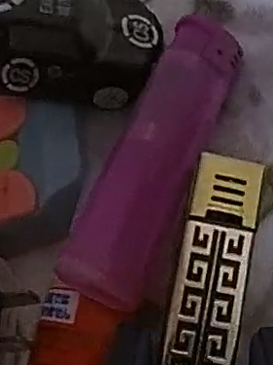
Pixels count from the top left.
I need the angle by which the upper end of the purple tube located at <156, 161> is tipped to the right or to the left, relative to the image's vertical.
Right by 24°
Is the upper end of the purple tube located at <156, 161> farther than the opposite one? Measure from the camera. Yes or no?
Yes
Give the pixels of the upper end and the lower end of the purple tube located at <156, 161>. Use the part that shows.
<218, 24> and <95, 300>
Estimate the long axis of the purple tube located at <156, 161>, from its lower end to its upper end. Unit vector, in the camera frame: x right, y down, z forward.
[0.37, -0.82, 0.44]
